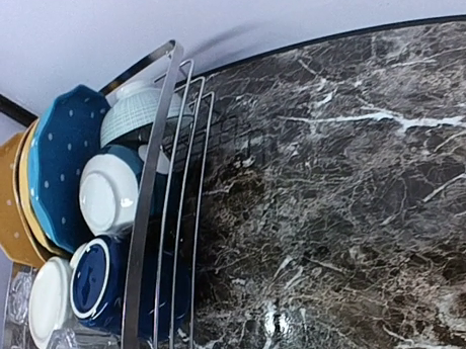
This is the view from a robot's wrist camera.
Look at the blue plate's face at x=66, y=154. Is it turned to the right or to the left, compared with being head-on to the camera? Right.
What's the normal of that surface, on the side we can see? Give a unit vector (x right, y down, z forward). [0.95, -0.04, -0.31]
